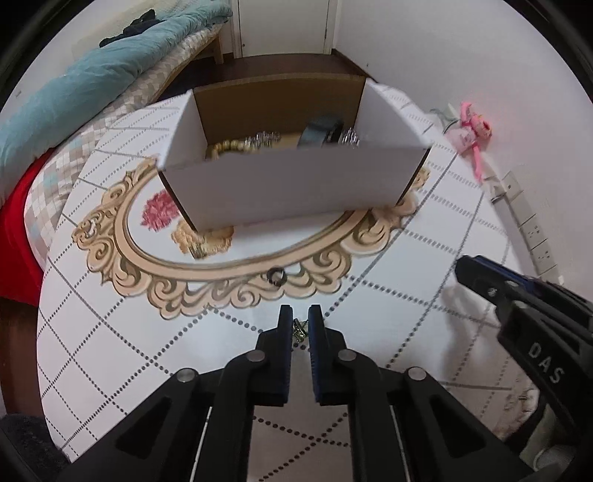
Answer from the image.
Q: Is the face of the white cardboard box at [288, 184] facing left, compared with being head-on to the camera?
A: nope
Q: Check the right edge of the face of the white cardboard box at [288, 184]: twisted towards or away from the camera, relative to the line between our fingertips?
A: away
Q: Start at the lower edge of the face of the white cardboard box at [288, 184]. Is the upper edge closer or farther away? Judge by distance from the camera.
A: closer
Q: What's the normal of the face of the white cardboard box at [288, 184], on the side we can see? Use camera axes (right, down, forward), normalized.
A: (0.18, 0.87, -0.46)
